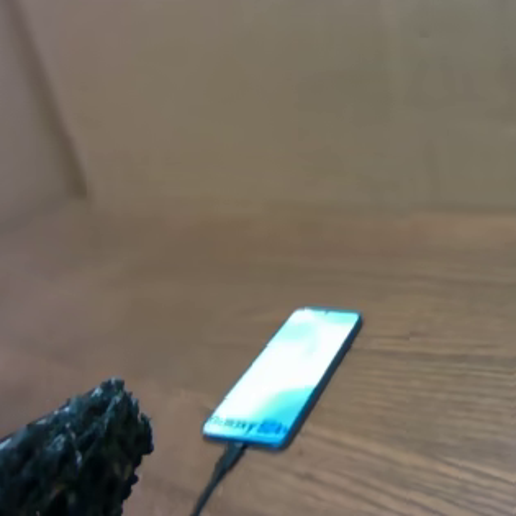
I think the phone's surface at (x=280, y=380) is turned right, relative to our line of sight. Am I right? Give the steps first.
Normal (right, down, forward): x=-0.30, y=-0.86, z=-0.42
Result: no
